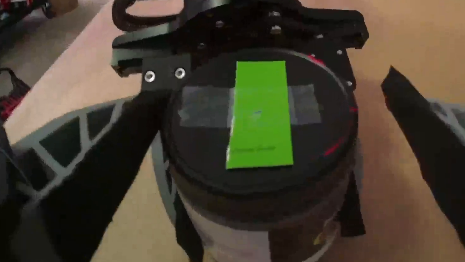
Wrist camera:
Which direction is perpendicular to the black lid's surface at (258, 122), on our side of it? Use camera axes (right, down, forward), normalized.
(-0.12, -0.52, -0.84)
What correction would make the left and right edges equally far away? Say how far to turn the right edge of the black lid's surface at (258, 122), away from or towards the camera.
Turn it 4 degrees away from the camera
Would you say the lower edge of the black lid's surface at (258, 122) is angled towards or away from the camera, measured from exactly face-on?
Towards
